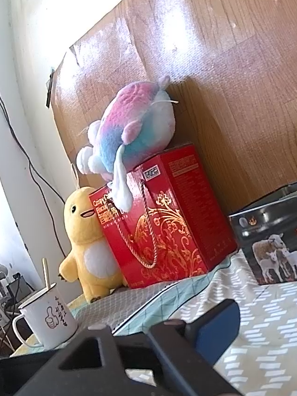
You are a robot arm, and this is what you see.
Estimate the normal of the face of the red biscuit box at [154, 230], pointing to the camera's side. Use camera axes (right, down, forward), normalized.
x=-0.64, y=0.27, z=-0.72

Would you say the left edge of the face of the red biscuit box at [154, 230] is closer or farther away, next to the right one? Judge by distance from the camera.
farther away

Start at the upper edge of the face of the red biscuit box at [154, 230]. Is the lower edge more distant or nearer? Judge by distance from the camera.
more distant

